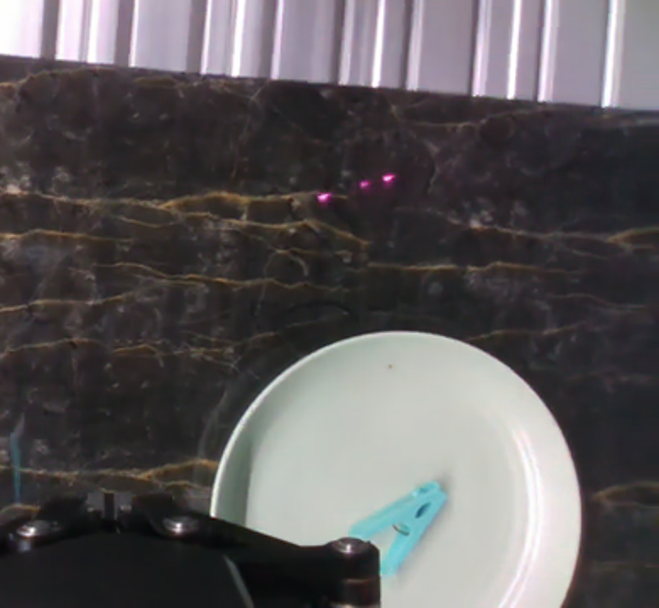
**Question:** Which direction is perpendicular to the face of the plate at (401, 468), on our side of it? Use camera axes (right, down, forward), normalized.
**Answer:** x=0.33, y=0.02, z=-0.94

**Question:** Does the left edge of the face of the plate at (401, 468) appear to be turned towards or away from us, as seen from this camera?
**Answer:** towards

